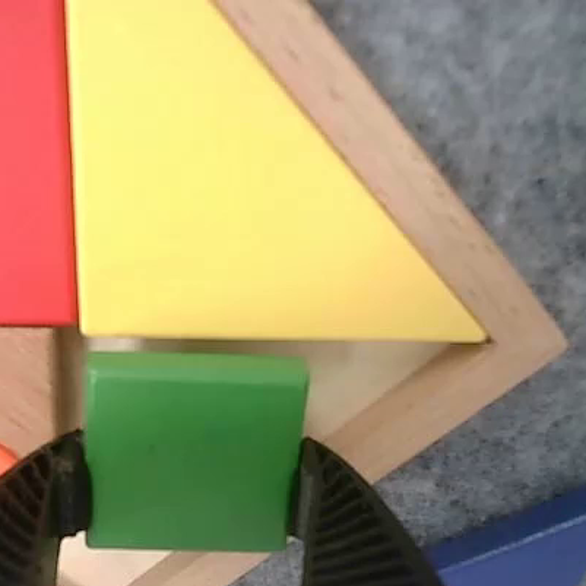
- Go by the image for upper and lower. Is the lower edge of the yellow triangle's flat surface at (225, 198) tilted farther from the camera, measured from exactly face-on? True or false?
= True.
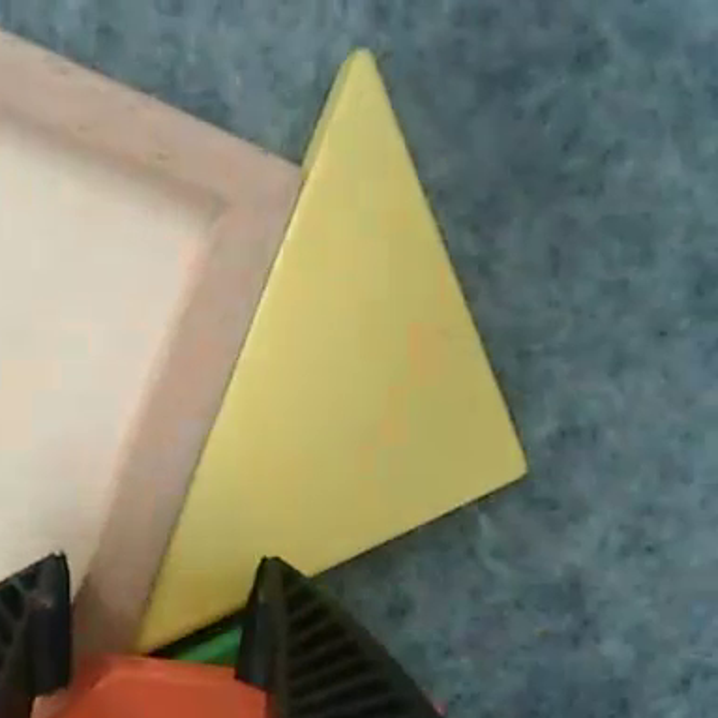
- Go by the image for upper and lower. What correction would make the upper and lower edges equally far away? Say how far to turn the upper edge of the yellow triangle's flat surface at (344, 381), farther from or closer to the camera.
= Turn it closer to the camera by 1 deg.
